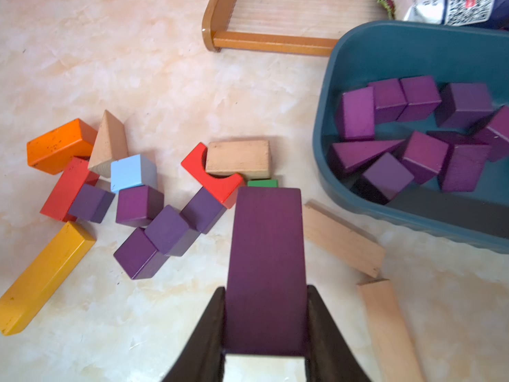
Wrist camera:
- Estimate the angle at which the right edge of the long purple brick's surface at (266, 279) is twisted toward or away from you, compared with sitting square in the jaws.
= toward by 1°
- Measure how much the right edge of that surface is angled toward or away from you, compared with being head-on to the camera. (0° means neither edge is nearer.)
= 0°
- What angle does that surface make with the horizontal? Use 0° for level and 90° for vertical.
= 11°
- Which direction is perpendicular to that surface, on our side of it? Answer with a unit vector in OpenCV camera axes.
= (-0.05, -0.45, -0.89)
